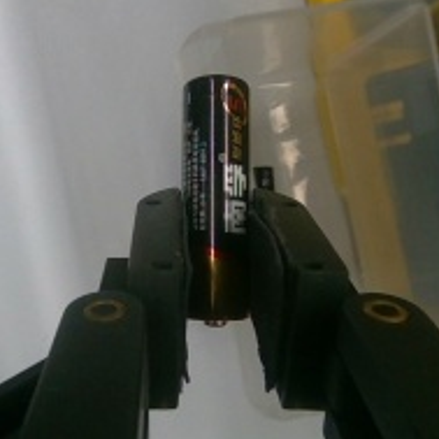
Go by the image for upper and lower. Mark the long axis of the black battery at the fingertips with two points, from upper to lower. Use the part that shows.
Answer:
(x=217, y=75) and (x=216, y=321)
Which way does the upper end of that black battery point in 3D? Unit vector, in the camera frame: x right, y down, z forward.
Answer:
(0.01, -1.00, 0.08)
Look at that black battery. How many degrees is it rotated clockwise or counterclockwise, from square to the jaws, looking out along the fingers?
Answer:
CW by 1°.
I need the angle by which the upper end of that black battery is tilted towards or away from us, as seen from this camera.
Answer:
Away by 7°.
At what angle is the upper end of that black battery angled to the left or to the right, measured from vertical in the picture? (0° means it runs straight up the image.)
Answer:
0°.
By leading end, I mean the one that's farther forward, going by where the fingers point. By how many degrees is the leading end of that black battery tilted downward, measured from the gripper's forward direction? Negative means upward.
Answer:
-68
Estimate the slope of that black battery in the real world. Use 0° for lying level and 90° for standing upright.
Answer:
4°.
